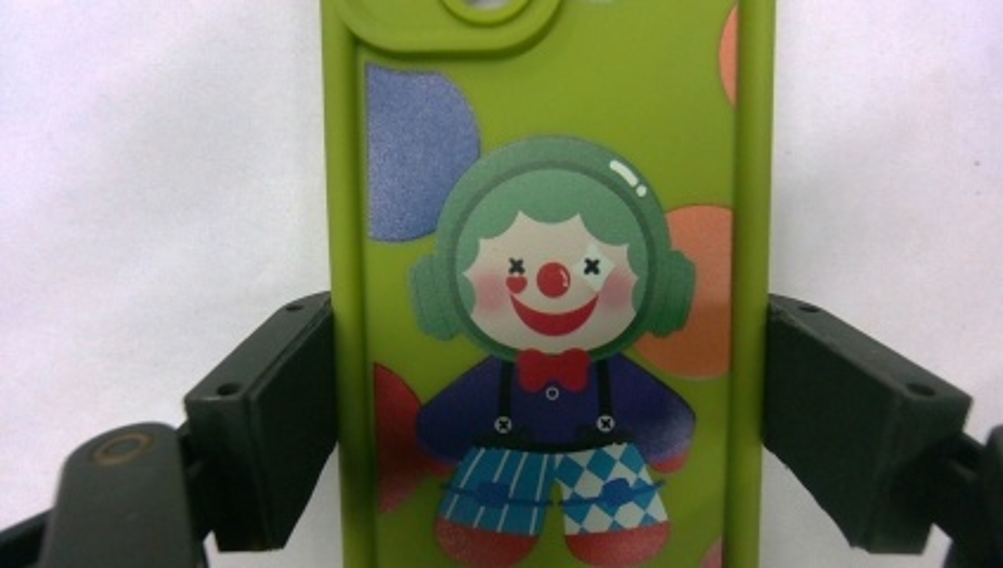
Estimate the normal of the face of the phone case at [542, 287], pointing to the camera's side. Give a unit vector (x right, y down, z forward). [0.00, 0.10, -1.00]
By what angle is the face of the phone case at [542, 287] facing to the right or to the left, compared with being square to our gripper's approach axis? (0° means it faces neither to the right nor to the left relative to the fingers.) 0°.
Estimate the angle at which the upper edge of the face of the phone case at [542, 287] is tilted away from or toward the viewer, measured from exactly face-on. 6° toward the viewer.
